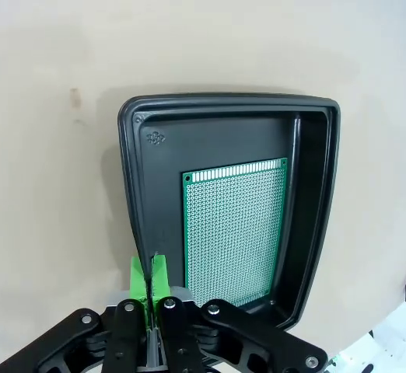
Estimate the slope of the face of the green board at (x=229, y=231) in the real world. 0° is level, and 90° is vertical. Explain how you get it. Normal (right, down, forward): [0.43, 0.30, -0.85]
Up: [0.42, 0.31, -0.85]
Result: 1 deg
